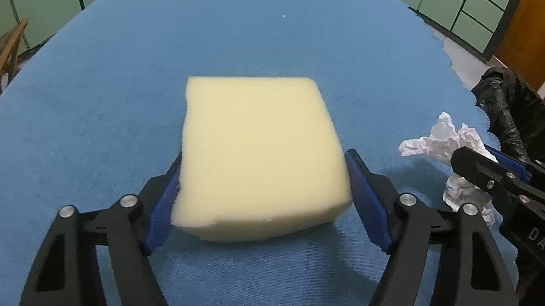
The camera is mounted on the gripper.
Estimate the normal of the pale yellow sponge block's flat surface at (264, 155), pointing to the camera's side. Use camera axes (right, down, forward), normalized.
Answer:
(0.14, -0.50, -0.86)
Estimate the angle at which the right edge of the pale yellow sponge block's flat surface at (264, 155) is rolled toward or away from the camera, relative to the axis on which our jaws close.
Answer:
7° away from the camera
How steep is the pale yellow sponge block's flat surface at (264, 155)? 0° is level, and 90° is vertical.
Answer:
2°
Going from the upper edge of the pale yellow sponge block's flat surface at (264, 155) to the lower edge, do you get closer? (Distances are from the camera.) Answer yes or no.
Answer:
Yes
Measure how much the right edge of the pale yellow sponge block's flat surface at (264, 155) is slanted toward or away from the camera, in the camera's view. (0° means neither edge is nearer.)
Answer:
8° away from the camera
